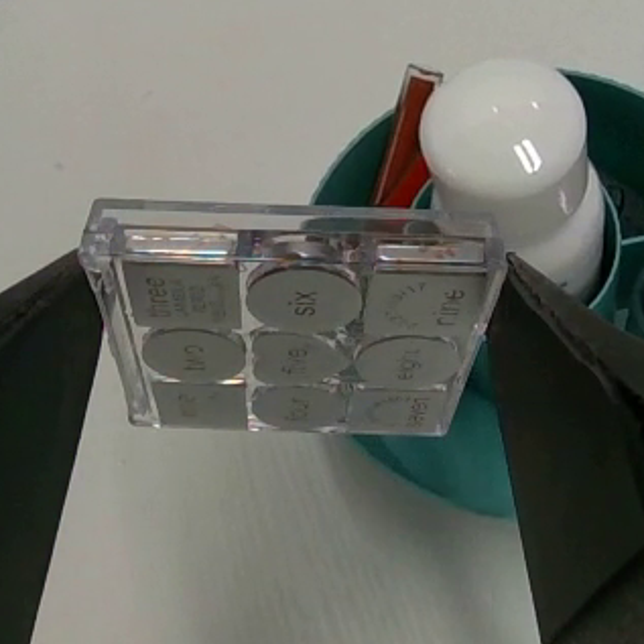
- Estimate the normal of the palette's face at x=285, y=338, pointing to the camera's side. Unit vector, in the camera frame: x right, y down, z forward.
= (-0.01, 0.81, -0.58)
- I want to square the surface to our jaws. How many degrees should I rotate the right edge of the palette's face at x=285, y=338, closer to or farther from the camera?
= 0°.
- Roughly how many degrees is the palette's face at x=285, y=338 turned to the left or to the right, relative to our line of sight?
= 4° left.
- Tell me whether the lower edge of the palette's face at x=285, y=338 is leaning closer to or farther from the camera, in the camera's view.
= Farther.
